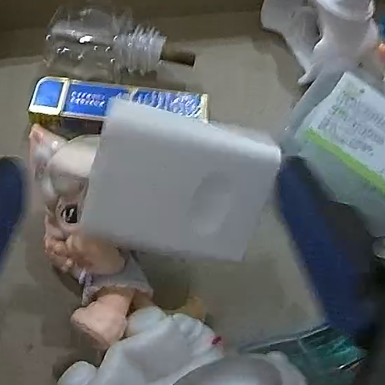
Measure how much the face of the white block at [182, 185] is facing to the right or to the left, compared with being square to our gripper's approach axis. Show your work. Normal (right, down, forward): [0.15, 0.15, -0.98]
Fingers: [-0.11, -0.56, 0.82]
Result: Right by 2°
